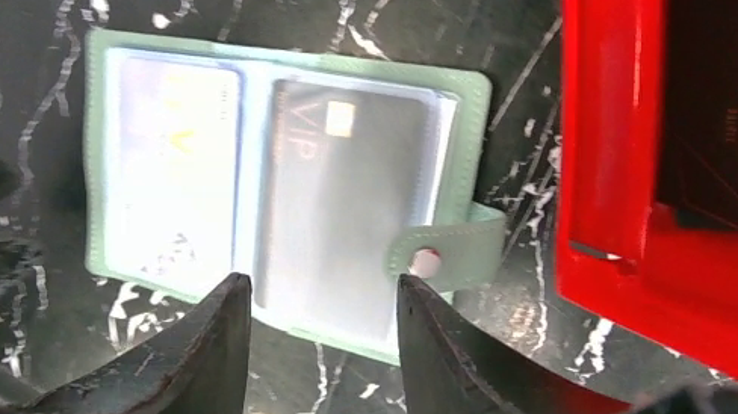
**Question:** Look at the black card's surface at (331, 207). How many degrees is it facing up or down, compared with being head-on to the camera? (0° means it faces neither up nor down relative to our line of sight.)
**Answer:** 12 deg down

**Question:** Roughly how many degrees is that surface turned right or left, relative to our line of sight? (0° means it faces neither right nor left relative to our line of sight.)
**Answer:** 21 deg left

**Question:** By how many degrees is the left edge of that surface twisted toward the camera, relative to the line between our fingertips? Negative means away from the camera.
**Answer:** -20

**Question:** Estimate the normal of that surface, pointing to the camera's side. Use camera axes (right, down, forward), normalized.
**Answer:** [-0.29, 0.19, -0.94]

